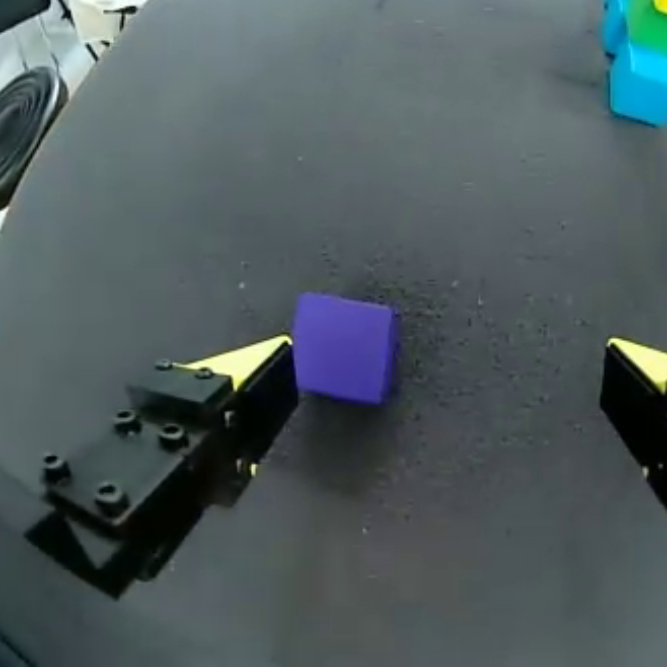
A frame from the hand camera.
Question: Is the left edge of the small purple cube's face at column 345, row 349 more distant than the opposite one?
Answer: Yes

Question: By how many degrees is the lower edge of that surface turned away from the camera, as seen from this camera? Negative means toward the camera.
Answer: -7

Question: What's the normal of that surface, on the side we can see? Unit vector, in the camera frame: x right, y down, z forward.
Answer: (-0.18, -0.16, -0.97)

